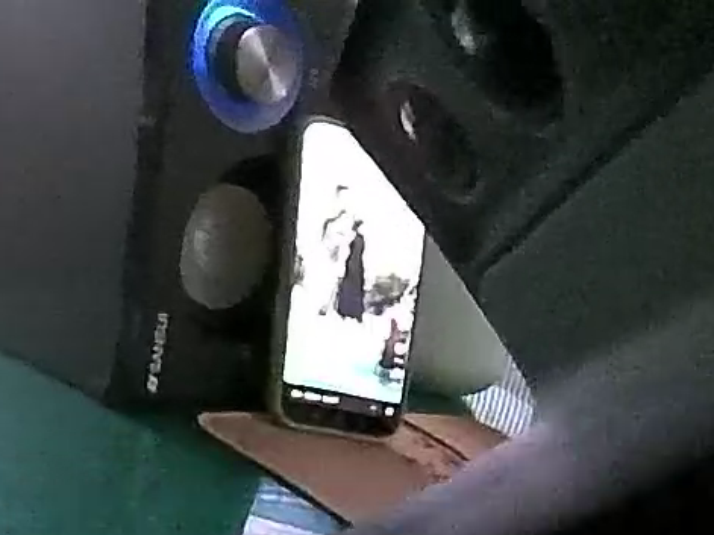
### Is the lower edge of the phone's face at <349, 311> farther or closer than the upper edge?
Farther.

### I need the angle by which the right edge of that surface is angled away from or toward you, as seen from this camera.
Away by 37°.

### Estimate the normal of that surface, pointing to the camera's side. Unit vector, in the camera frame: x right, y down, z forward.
(0.60, 0.16, -0.79)

